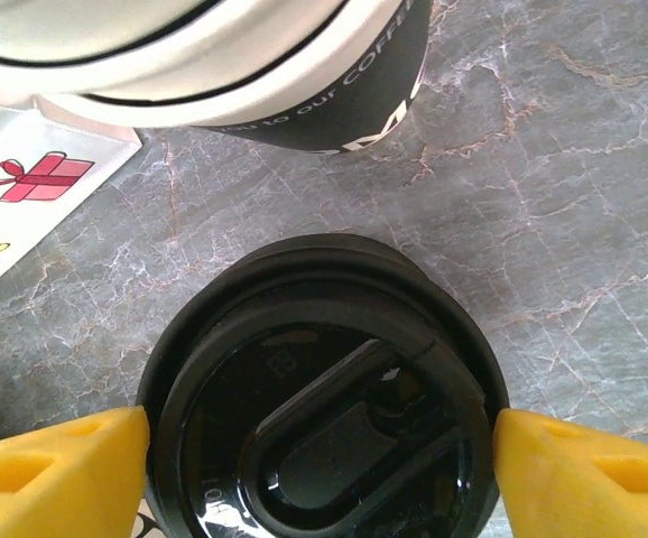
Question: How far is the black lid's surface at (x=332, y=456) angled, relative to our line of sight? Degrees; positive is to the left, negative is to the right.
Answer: 4

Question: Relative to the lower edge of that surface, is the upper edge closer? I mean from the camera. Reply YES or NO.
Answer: YES

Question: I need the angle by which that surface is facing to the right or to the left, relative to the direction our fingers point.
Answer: Left by 5 degrees

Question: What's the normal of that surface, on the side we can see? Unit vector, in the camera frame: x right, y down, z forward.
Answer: [-0.08, 0.14, -0.99]

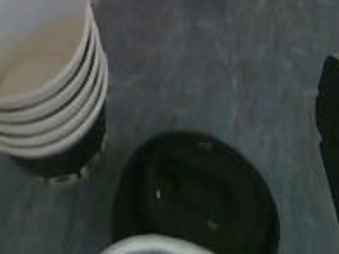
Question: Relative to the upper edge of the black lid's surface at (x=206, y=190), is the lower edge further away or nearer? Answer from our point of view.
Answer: Nearer

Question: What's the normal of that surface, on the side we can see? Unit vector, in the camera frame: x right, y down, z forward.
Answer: [0.24, -0.50, -0.83]

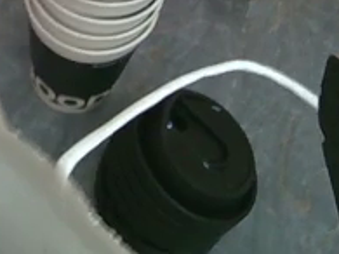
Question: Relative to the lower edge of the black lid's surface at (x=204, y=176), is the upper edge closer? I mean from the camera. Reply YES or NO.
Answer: NO

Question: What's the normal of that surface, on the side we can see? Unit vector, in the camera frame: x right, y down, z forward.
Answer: [0.50, -0.51, -0.70]

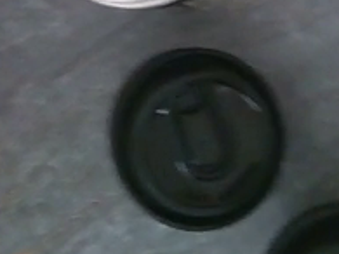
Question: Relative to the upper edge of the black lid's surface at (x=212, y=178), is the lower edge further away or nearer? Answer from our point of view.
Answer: Further away

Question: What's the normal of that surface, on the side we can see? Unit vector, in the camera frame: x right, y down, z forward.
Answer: [0.15, 0.11, -0.98]

